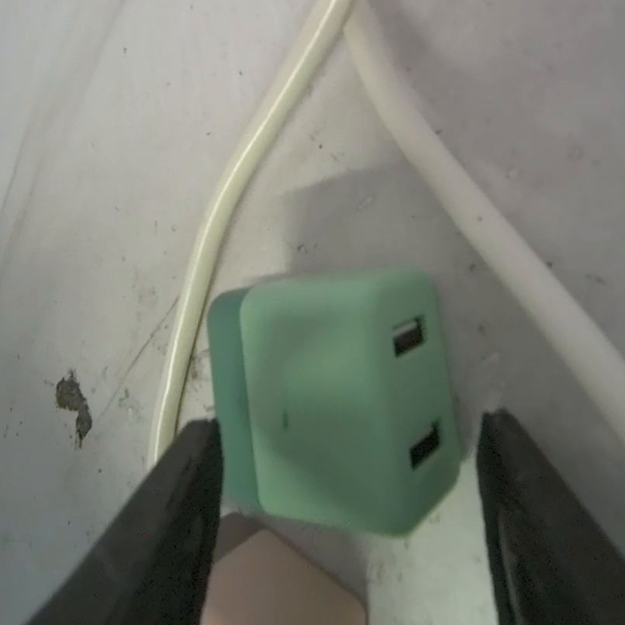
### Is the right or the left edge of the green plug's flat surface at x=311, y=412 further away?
Left.

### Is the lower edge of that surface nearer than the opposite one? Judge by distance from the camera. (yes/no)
No.

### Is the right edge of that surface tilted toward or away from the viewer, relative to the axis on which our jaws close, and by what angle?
Toward by 36 degrees.

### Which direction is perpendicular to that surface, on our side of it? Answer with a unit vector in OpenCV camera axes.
(-0.62, 0.18, -0.76)

